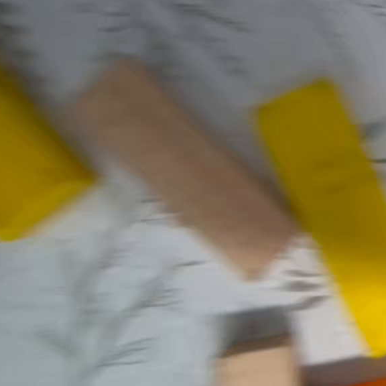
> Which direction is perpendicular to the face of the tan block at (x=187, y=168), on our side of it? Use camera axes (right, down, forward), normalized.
x=-0.36, y=0.03, z=-0.93
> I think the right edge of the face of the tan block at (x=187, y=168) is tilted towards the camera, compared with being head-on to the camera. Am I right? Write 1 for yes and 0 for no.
1
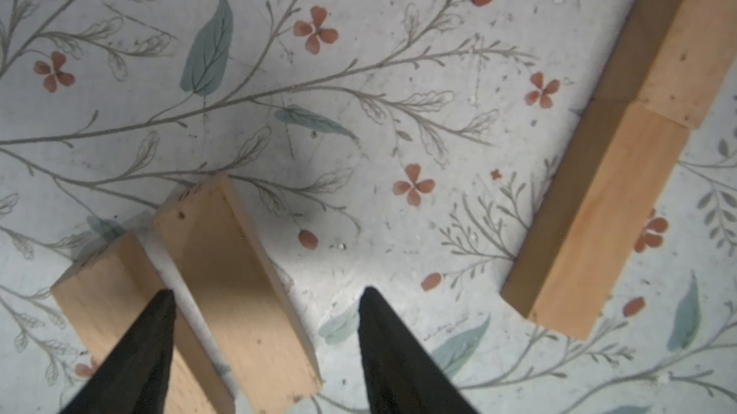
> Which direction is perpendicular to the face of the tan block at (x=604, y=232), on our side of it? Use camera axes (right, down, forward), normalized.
x=0.35, y=0.36, z=-0.86
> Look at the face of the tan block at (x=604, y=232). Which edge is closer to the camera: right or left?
left
